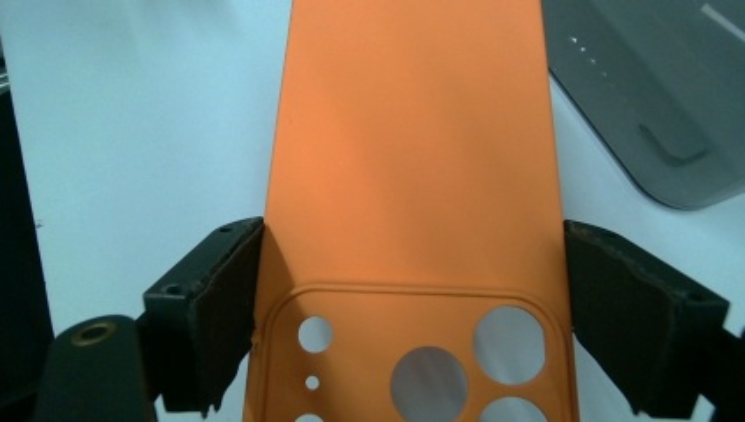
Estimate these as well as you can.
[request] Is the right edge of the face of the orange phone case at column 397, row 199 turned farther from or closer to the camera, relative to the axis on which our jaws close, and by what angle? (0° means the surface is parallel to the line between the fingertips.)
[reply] Closer by 1 deg
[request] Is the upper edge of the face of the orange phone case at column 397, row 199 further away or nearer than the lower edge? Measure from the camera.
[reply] Further away
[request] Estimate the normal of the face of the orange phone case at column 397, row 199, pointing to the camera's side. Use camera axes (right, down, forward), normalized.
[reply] (0.00, -0.28, -0.96)
